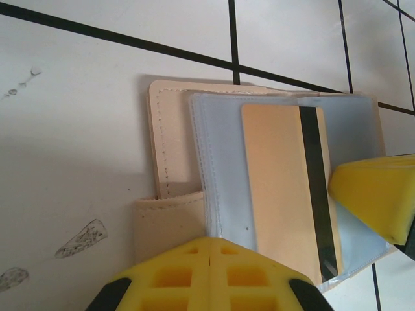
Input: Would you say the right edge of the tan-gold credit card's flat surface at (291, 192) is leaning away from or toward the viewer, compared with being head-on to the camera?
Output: away from the viewer
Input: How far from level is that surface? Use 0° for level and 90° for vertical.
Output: 2 degrees
